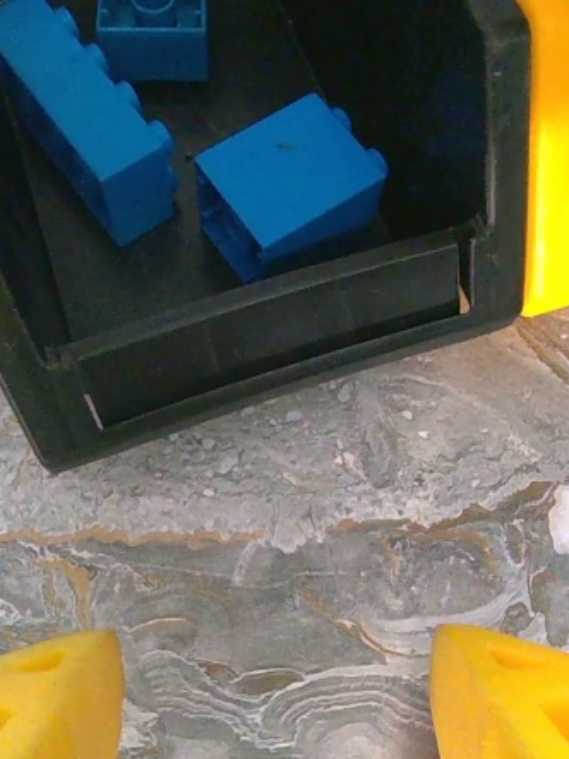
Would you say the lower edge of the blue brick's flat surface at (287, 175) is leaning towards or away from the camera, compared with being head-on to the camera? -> towards
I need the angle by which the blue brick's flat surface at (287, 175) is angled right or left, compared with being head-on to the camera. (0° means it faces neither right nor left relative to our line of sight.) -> 5° right
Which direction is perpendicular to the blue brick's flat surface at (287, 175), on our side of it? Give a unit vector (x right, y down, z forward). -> (0.07, -0.32, -0.94)
